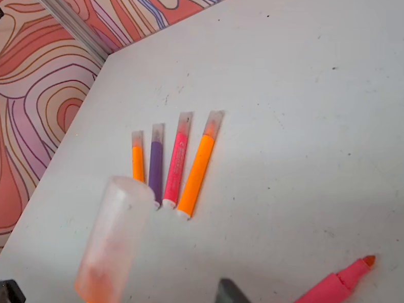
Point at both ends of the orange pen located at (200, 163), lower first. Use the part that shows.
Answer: (183, 217) and (217, 109)
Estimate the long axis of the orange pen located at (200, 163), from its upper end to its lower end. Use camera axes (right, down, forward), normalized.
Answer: (-0.29, 0.83, -0.48)
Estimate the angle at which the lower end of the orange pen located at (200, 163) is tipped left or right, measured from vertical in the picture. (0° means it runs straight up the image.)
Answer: 18° left
